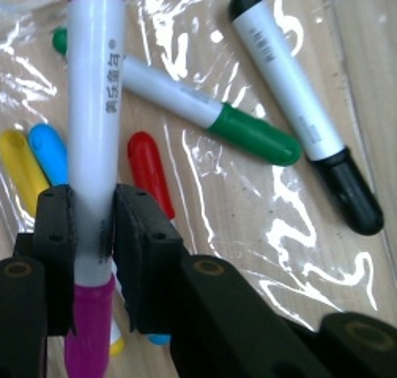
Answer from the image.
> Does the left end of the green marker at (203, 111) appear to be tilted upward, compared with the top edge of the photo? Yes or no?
Yes.
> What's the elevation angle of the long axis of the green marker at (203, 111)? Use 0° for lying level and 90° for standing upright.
0 degrees.
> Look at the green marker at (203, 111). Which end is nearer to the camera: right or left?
The left end.
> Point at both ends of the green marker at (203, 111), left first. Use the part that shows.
(119, 69) and (298, 158)
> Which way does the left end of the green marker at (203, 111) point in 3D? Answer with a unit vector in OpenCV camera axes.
(-0.84, -0.45, -0.31)
